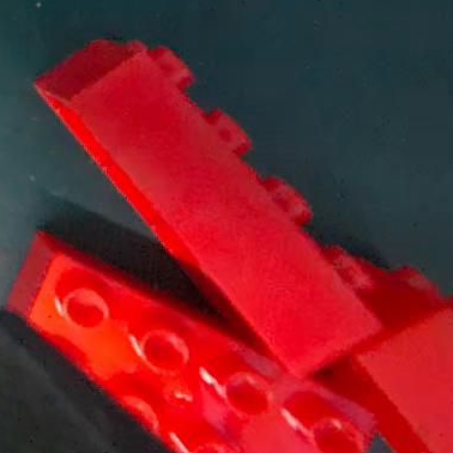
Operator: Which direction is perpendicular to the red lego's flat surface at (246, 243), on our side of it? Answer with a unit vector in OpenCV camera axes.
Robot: (0.35, 0.20, -0.91)
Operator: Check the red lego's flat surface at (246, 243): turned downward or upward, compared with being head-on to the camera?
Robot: down
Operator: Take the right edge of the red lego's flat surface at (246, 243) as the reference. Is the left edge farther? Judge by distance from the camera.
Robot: no
